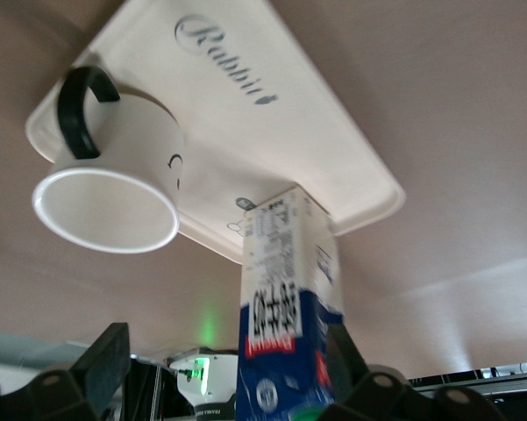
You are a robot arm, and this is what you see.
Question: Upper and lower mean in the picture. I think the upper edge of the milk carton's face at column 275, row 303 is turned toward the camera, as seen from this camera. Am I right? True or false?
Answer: false

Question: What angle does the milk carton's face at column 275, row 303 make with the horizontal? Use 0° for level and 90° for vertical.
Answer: 88 degrees

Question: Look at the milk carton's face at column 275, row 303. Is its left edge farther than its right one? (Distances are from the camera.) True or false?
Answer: true

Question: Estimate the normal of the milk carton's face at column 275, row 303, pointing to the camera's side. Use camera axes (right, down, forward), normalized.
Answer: (-0.60, -0.49, -0.64)

